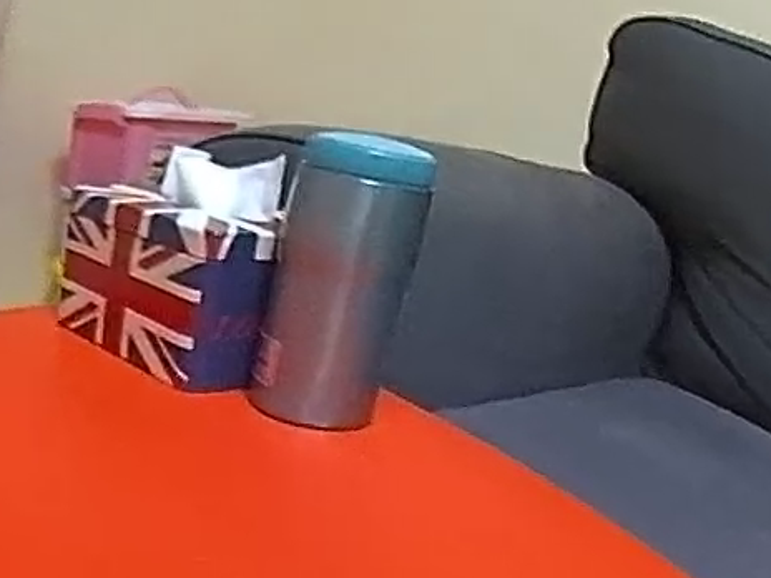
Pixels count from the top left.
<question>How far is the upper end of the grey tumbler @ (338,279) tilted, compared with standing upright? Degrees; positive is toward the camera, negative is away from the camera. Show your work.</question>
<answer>Ends: upper (367,134); lower (312,426)
Axis, lower to upper (right, down, forward): x=0.19, y=-0.96, z=-0.20
Up: x=0.23, y=-0.95, z=-0.19
Result: 0</answer>
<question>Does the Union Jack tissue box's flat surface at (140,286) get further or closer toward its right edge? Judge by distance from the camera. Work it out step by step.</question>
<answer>Normal (right, down, forward): x=-0.74, y=-0.02, z=-0.68
Result: Closer</answer>
